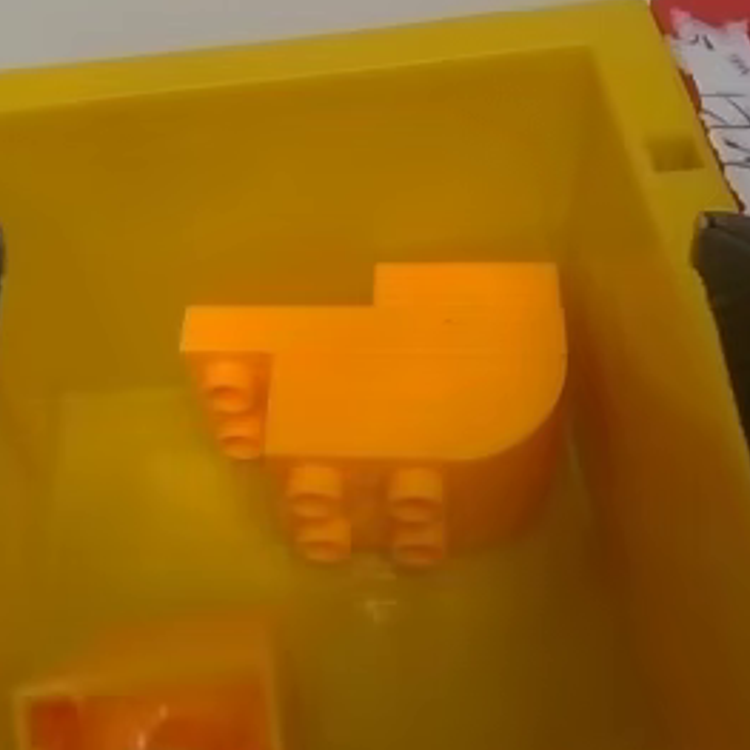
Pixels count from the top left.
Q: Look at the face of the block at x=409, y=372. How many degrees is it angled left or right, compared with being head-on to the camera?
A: left by 5 degrees
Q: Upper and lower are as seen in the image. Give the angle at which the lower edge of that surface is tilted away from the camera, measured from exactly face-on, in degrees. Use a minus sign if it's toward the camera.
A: -30
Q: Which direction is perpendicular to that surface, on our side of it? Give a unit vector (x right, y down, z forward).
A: x=-0.09, y=-0.50, z=-0.86
